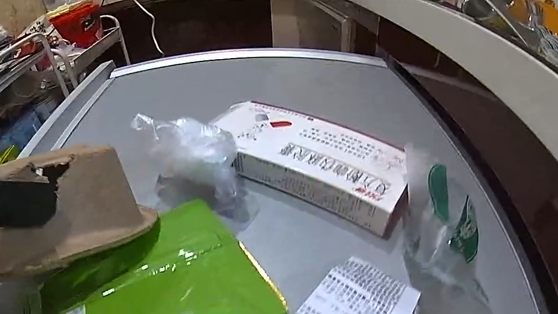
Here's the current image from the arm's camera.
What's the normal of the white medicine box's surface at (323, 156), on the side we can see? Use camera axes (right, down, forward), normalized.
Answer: [0.00, -0.82, -0.57]
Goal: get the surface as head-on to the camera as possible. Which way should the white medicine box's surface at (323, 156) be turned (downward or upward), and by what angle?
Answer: Turn it down by 56 degrees
